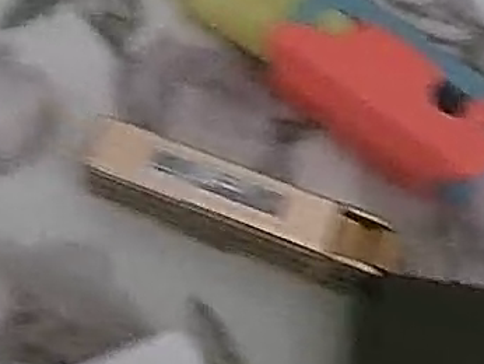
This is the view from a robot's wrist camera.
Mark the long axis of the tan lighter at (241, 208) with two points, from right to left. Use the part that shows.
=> (395, 268) and (86, 148)
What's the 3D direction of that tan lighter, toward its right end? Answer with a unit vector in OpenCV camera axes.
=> (0.93, 0.36, 0.00)
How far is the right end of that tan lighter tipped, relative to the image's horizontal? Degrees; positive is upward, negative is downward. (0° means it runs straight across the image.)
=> -21
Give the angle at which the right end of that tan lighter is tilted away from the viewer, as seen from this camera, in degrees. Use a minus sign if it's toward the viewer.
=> 0
